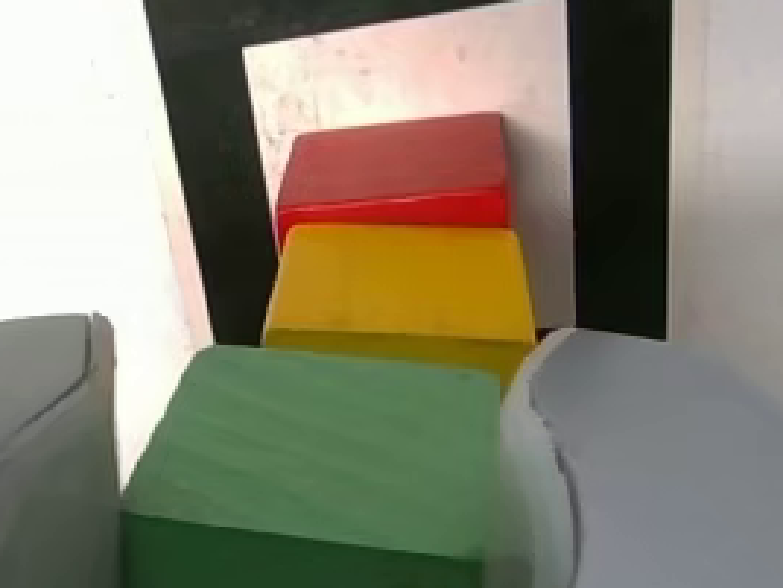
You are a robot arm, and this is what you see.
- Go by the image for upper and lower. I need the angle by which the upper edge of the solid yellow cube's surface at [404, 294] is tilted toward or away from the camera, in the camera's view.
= 62° away from the camera
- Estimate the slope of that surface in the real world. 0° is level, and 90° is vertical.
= 88°
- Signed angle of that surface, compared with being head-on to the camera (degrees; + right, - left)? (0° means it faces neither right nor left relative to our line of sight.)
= 3
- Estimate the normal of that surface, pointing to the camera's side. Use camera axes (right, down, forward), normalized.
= [0.02, -0.88, -0.47]
